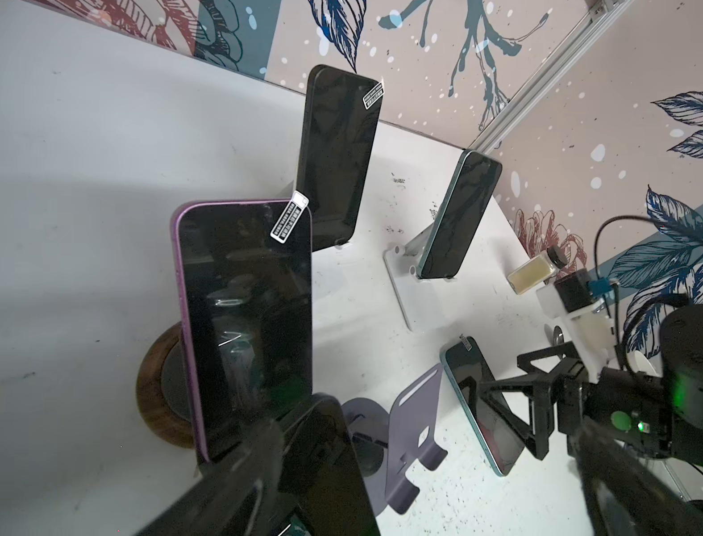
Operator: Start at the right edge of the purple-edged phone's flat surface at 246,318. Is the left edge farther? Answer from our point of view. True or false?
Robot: false
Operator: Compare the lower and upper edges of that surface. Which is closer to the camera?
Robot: the upper edge
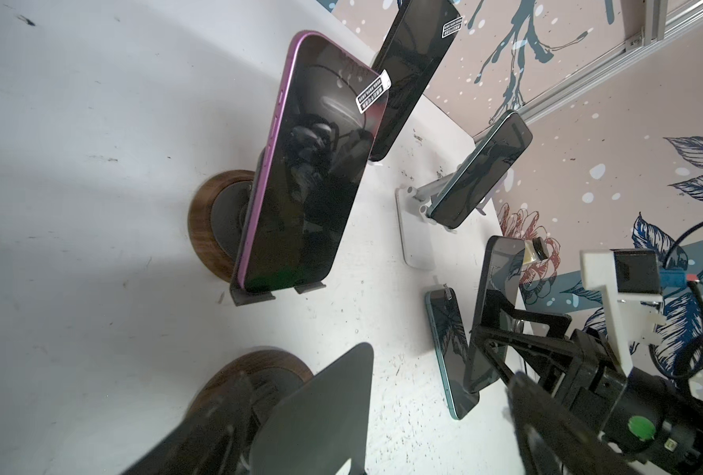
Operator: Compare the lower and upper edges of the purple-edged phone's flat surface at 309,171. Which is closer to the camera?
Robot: the upper edge
